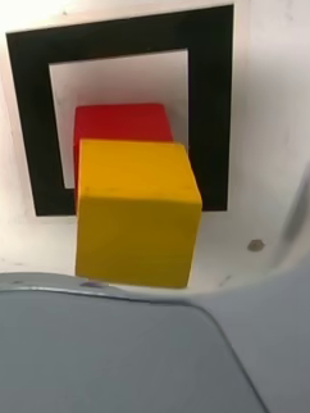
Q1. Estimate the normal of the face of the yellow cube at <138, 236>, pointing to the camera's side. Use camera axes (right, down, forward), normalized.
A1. (0.09, 0.59, -0.80)

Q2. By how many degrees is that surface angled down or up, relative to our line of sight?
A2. Down by 40 degrees

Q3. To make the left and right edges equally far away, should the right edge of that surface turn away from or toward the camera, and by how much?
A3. Turn it toward the camera by 5 degrees

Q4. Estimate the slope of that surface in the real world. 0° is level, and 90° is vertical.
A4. 0 degrees

